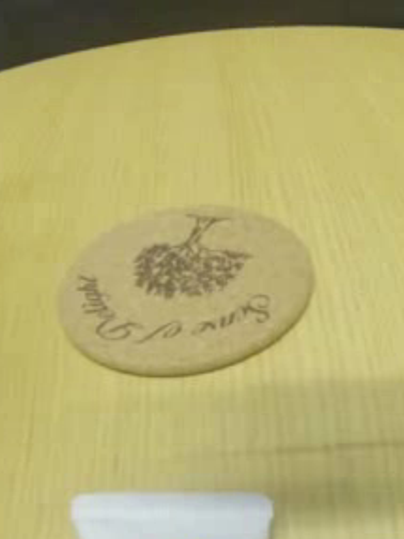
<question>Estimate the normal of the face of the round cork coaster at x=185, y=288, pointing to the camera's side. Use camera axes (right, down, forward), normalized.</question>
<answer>[-0.16, -0.72, -0.68]</answer>
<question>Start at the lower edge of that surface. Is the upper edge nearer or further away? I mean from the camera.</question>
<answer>Further away</answer>
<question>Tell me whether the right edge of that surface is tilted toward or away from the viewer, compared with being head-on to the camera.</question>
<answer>Toward</answer>
